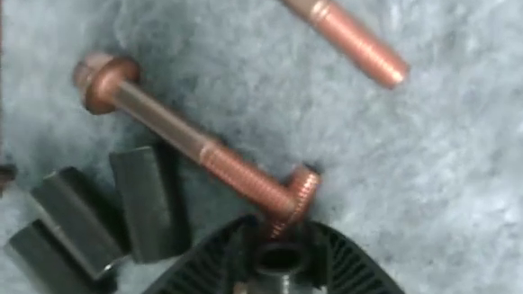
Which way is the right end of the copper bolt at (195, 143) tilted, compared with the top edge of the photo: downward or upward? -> Down
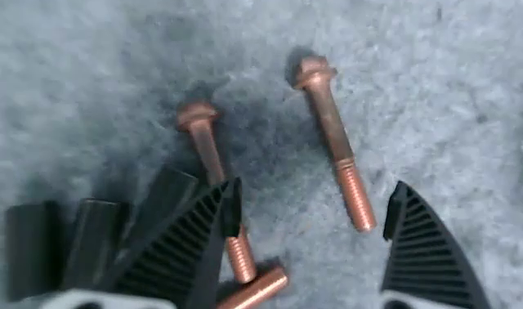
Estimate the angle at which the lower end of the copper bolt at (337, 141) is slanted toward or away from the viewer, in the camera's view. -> Toward by 1°
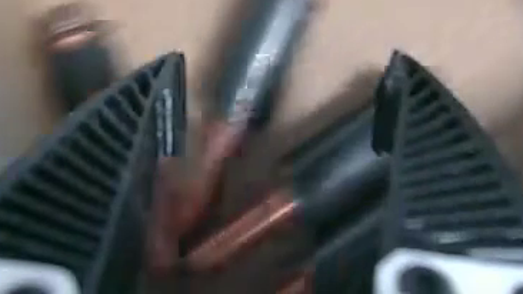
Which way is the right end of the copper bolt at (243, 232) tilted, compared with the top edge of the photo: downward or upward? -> Up
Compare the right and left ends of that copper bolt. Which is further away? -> Left
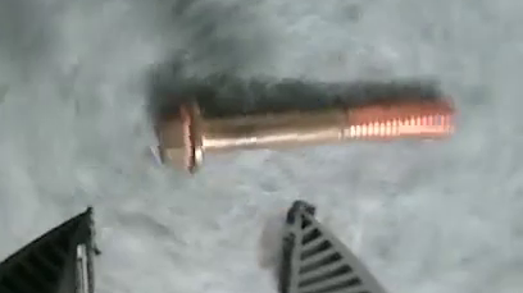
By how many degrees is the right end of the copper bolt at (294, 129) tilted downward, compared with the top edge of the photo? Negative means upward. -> -5
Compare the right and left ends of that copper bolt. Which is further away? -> Right
